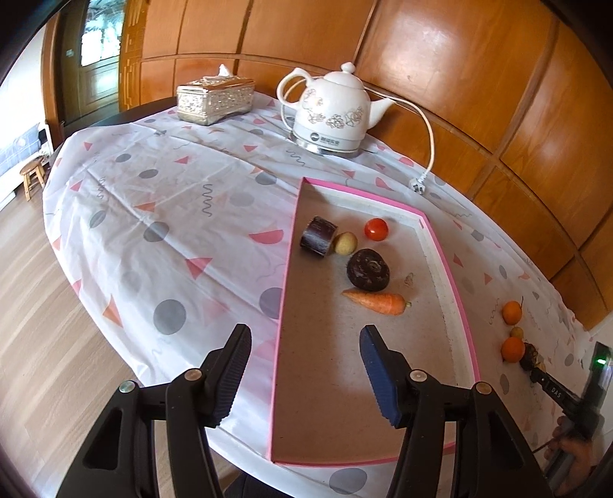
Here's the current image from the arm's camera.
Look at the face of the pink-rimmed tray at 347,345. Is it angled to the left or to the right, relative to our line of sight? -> Right.
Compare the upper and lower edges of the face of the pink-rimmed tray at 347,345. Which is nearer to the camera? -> Lower.
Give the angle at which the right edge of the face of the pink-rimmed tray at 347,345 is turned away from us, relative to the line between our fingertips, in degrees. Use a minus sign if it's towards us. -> 13
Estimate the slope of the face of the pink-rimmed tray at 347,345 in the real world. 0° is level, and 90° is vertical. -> 1°.
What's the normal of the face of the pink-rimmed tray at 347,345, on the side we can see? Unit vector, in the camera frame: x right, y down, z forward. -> x=0.24, y=-0.66, z=-0.71
